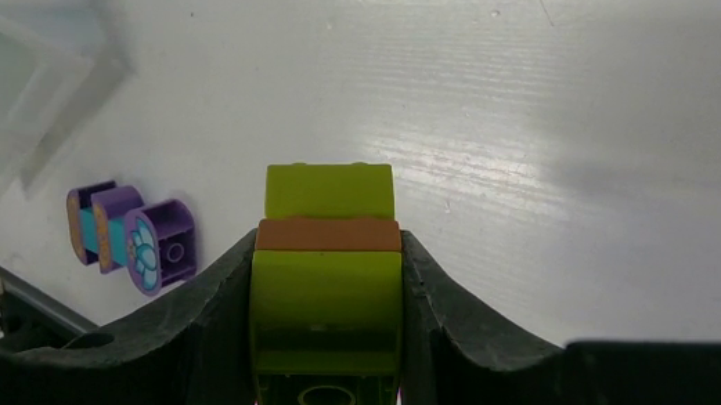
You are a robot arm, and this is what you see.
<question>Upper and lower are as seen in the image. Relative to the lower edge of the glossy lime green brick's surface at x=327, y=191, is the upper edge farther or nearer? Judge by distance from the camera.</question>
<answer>farther</answer>
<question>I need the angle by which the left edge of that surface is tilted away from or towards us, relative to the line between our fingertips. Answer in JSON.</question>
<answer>{"direction": "towards", "degrees": 1}</answer>
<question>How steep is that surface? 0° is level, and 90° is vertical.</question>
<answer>53 degrees</answer>
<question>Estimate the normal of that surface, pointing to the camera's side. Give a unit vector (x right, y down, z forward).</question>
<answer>x=0.03, y=-0.39, z=-0.92</answer>
